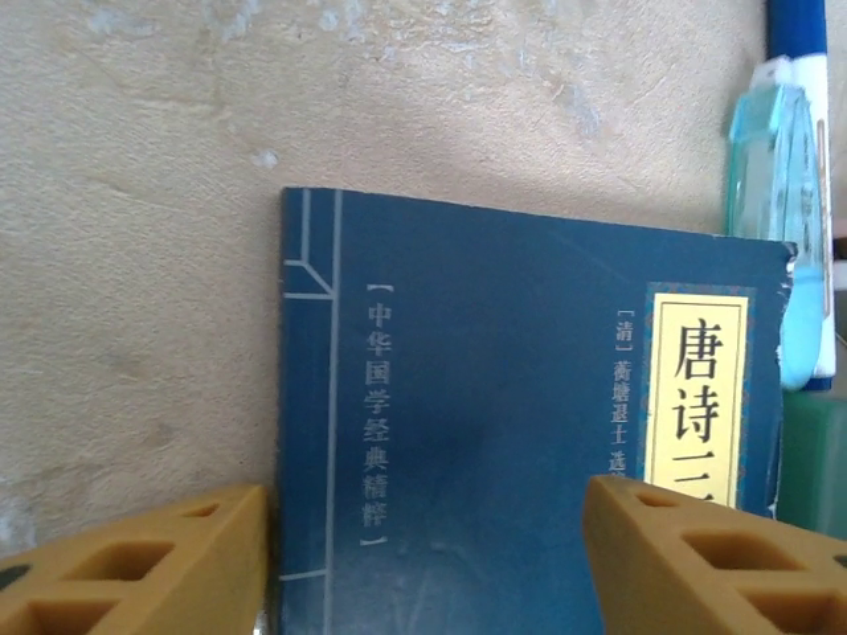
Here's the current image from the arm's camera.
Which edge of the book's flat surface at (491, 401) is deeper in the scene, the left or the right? the right edge
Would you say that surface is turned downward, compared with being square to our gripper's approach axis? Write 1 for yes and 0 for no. 0
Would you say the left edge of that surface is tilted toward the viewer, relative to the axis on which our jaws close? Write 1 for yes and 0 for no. 1
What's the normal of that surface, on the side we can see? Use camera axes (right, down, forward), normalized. [0.41, 0.05, -0.91]
